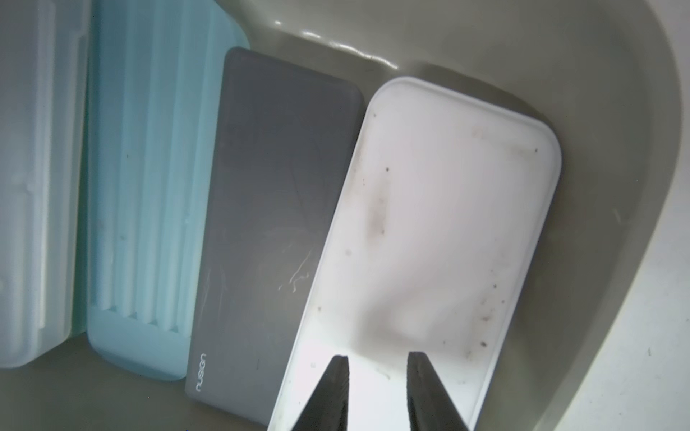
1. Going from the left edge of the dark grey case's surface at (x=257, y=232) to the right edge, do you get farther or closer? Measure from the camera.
Closer.
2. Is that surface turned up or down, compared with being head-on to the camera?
Down.
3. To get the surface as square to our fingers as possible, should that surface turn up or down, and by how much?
Turn it down by 17°.
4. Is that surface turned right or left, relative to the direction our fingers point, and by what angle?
Left by 5°.
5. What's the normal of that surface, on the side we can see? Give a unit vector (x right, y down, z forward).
(-0.14, 0.14, -0.98)
